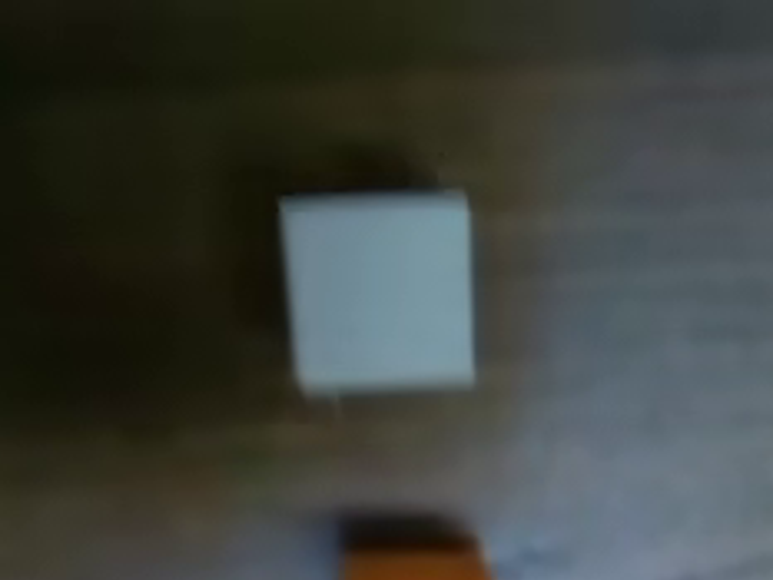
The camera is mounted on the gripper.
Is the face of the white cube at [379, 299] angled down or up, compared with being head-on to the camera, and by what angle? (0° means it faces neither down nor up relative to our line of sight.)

Down by 8 degrees

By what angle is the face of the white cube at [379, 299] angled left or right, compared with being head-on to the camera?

0 degrees

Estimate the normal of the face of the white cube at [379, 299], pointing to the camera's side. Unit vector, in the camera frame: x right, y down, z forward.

[0.01, 0.13, -0.99]

